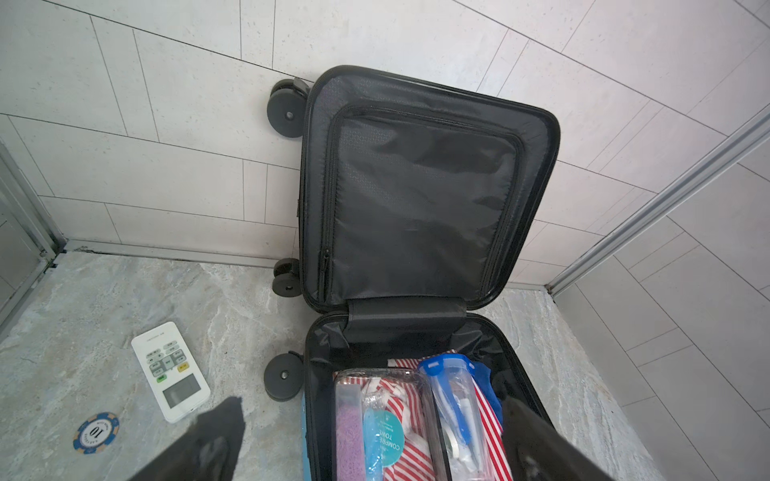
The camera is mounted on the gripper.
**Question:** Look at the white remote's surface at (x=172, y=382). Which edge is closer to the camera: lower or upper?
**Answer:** lower

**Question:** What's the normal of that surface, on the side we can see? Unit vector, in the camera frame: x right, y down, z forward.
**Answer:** [0.33, -0.68, -0.66]

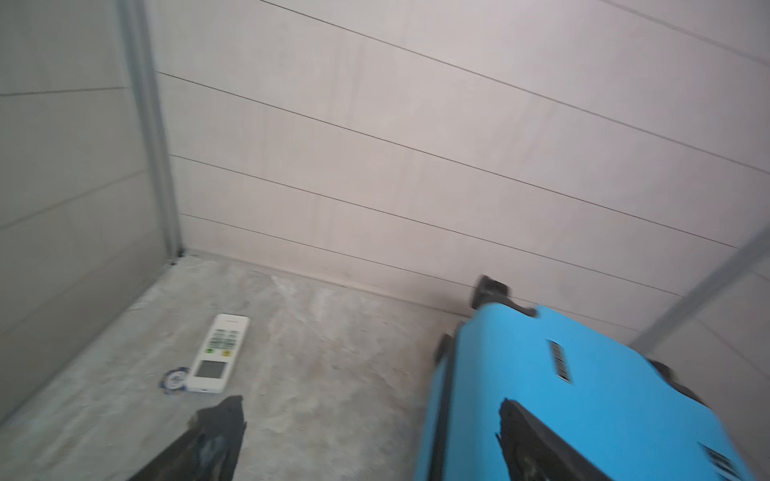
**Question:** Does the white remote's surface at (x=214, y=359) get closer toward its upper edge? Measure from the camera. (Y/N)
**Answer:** N

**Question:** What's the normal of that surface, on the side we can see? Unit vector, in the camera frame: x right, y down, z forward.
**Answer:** [0.21, -0.77, -0.61]

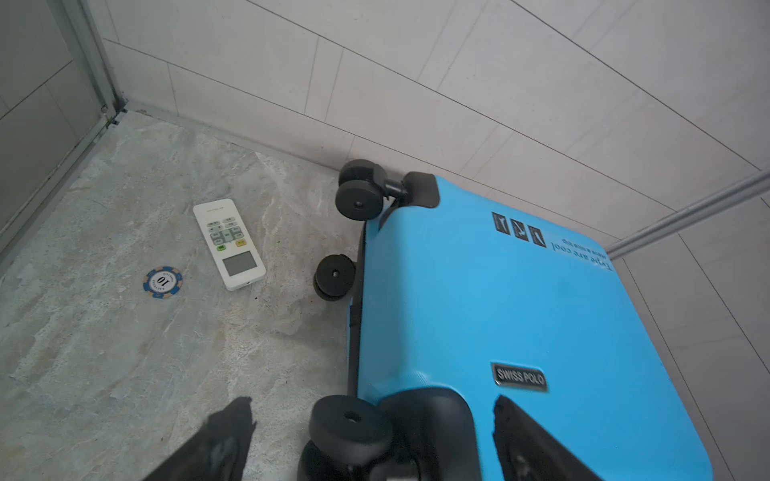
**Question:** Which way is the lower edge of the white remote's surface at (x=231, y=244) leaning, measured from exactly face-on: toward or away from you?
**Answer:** toward

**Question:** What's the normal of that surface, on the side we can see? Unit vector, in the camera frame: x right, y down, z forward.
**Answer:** [0.39, -0.50, -0.77]

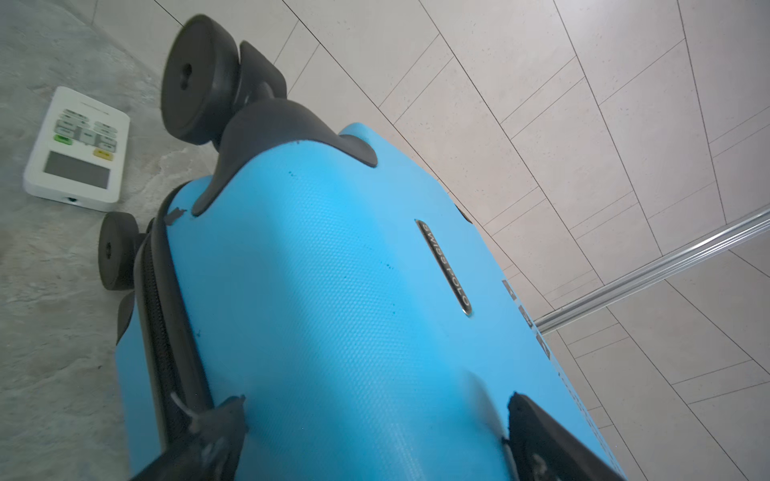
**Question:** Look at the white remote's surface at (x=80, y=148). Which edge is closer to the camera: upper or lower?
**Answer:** lower

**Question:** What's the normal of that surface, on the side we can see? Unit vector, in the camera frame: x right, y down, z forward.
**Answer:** [0.68, -0.58, -0.44]

